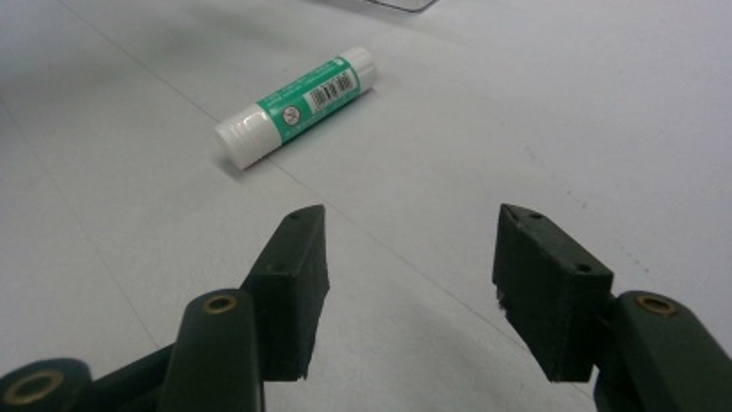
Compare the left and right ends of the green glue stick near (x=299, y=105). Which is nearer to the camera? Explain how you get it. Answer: Ends: left (x=225, y=150); right (x=373, y=61)
Axis, right to left (right, down, forward): [-0.76, 0.57, -0.32]
Result: left
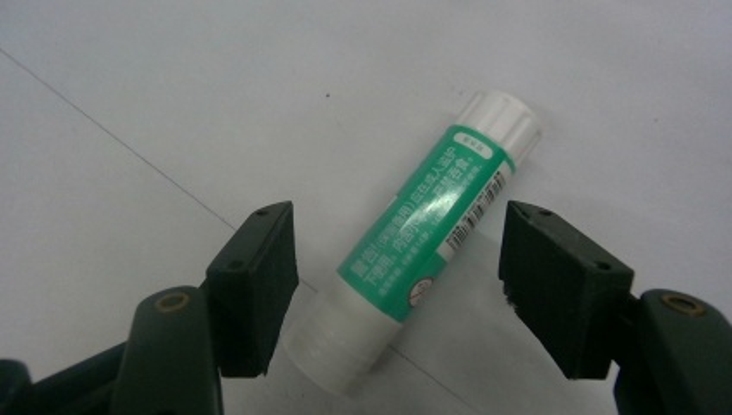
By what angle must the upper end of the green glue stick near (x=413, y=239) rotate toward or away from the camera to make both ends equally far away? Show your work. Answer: Ends: upper (x=518, y=100); lower (x=309, y=377)
Axis, lower to upper (right, down, forward): [0.61, -0.79, 0.07]
Result: turn it toward the camera by 6°
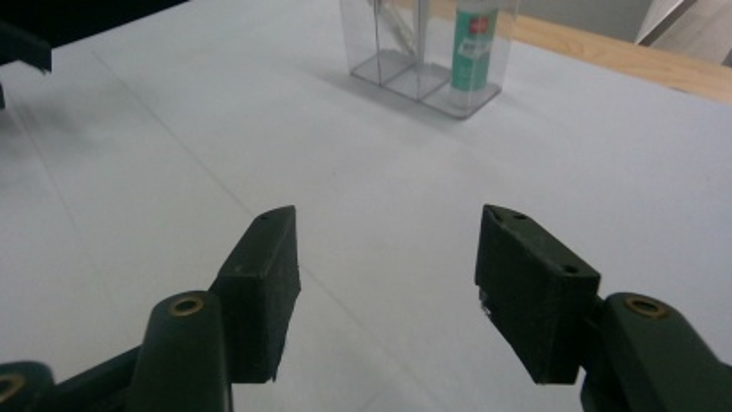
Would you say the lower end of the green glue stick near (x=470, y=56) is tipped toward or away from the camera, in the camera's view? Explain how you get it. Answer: Ends: lower (x=464, y=108); upper (x=477, y=0)
Axis, upper to lower (right, down, forward): [0.07, 0.69, 0.72]
Result: away
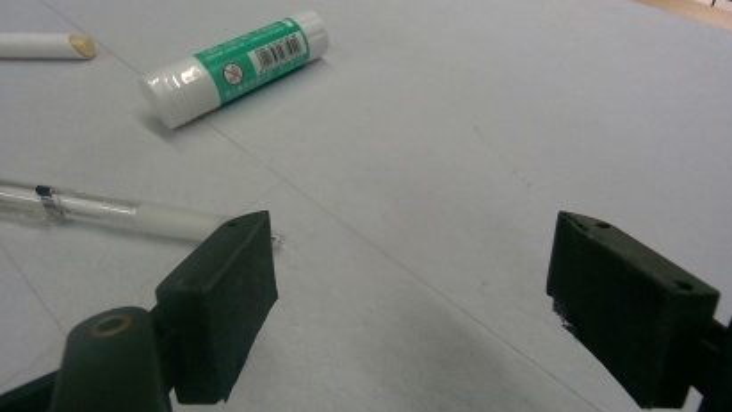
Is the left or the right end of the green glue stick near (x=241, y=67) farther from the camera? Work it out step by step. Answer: Ends: right (x=324, y=28); left (x=154, y=109)
Axis, left to right (right, down, forward): [0.71, -0.56, 0.44]
Result: right
